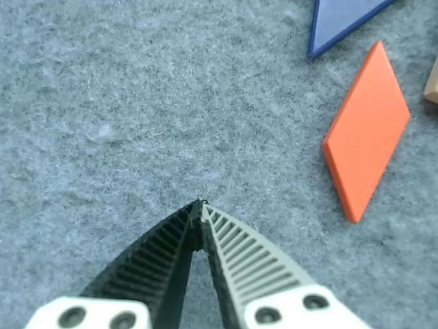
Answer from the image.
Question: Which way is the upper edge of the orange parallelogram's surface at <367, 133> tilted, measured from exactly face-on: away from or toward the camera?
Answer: away

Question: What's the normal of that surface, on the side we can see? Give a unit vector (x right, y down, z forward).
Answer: x=-0.05, y=-0.08, z=-1.00

